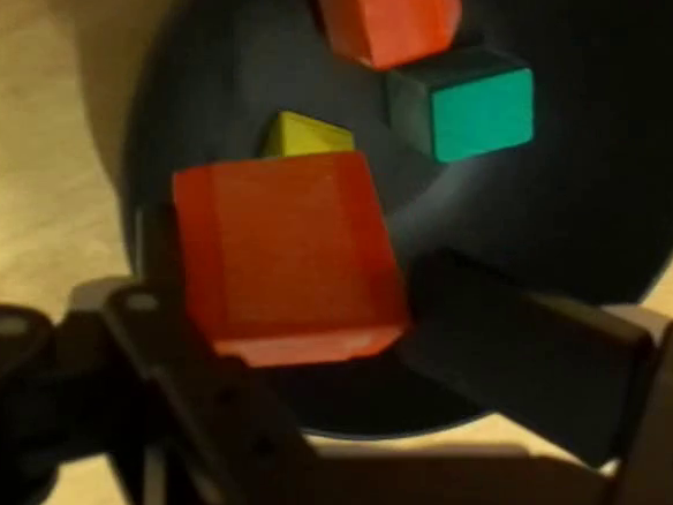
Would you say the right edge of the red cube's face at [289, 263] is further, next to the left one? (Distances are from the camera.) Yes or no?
yes
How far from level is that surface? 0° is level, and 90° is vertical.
59°
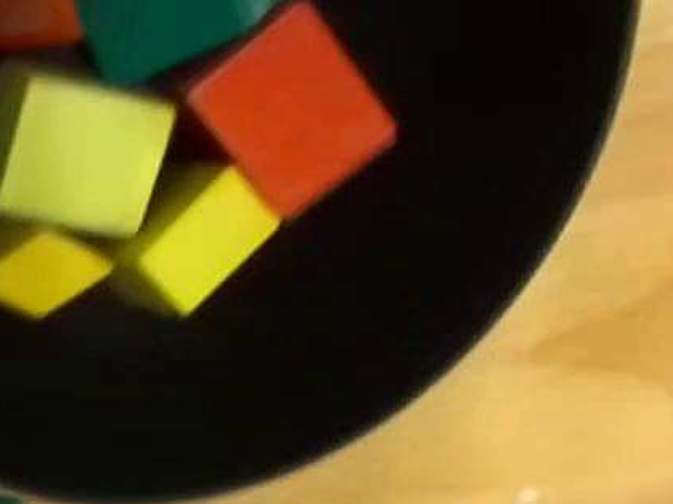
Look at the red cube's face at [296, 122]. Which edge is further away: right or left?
the right edge
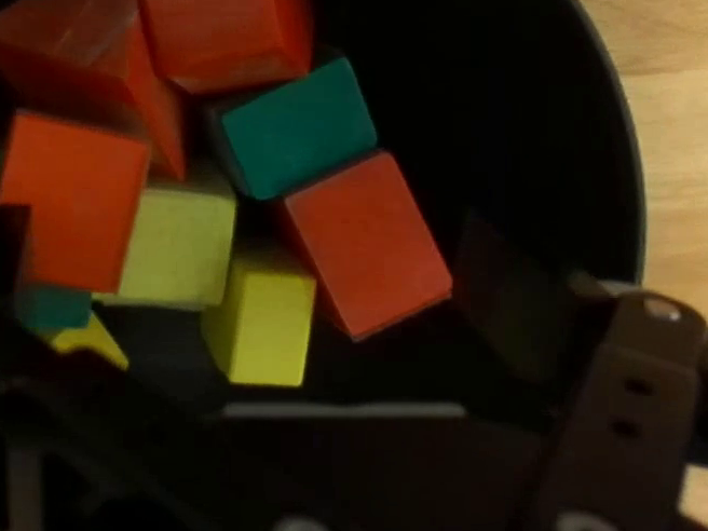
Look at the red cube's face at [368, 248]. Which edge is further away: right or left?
the right edge
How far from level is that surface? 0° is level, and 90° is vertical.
3°
